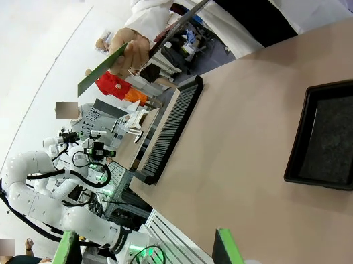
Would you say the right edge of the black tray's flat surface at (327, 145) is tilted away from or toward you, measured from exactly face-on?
Toward me.
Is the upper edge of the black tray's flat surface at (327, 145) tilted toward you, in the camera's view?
No.
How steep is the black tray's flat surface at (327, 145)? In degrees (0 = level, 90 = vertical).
1 degree.
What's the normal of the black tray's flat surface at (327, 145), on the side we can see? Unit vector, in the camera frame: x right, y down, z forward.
[-0.81, -0.49, -0.33]
